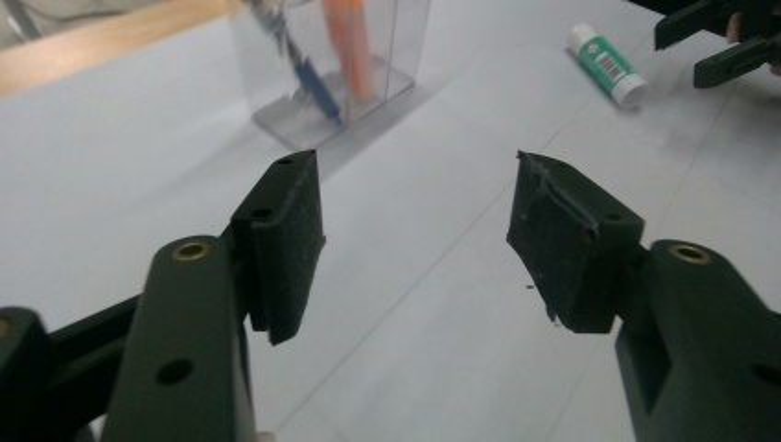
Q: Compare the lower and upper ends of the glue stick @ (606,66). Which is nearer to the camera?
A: Lower
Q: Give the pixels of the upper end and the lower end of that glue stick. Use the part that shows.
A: (572,29) and (641,103)
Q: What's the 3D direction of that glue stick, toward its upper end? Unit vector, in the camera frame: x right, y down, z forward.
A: (-0.24, -0.80, 0.56)
